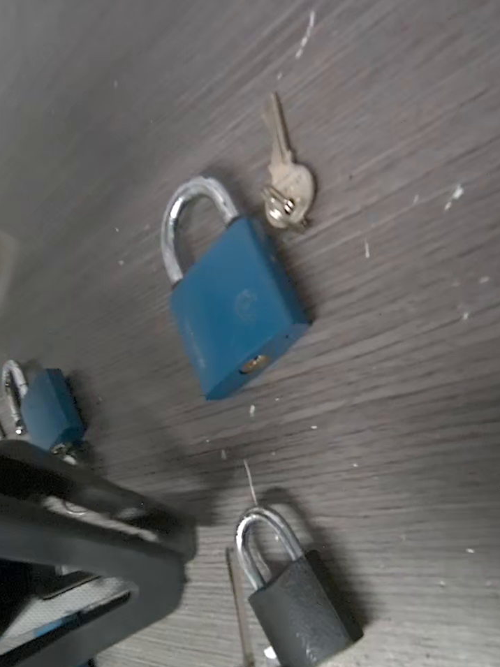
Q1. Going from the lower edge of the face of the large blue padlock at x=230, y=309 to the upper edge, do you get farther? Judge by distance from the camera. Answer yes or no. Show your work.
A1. Normal (right, down, forward): (-0.63, -0.10, -0.77)
Result: Yes.

